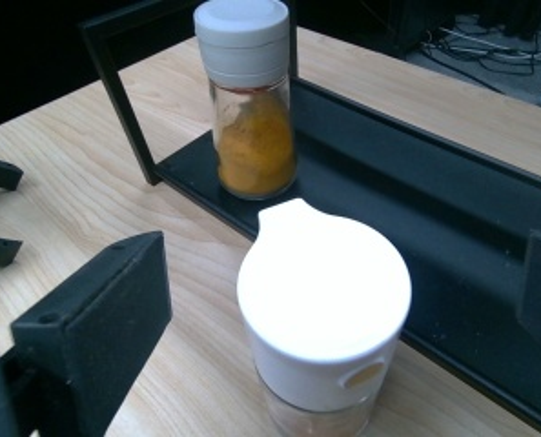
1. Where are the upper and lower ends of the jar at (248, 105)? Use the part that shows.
(240, 0) and (256, 198)
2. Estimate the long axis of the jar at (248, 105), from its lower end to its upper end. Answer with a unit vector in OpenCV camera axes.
x=-0.03, y=-0.67, z=-0.74
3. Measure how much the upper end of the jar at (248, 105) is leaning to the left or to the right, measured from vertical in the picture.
To the left by 5°.
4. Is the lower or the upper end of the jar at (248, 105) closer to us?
The upper end.
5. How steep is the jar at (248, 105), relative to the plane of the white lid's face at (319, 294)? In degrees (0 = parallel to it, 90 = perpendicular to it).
87°.
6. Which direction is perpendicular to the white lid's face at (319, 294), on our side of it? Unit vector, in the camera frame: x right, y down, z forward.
x=-0.09, y=-0.66, z=-0.75
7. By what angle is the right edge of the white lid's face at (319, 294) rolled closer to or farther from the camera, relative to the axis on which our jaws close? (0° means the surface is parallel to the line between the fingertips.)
Closer to the camera by 2°.
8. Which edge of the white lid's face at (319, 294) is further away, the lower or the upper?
The upper edge.
